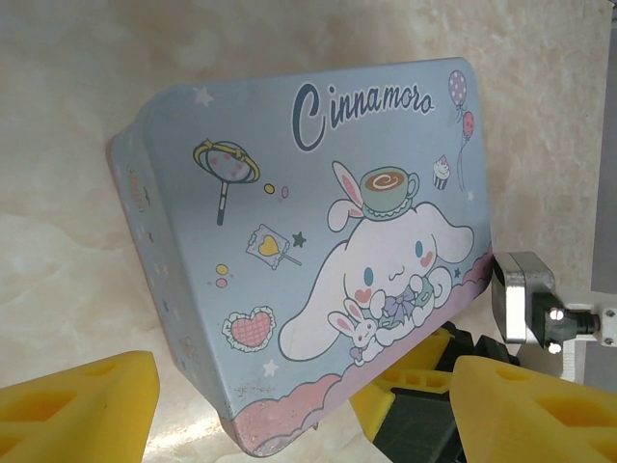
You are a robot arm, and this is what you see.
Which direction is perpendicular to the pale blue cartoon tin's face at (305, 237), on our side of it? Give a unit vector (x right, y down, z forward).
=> [0.60, 0.07, -0.79]
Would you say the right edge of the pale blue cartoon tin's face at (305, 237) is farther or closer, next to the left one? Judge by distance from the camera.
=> farther
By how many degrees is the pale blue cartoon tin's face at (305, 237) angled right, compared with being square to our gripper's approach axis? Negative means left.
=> 38
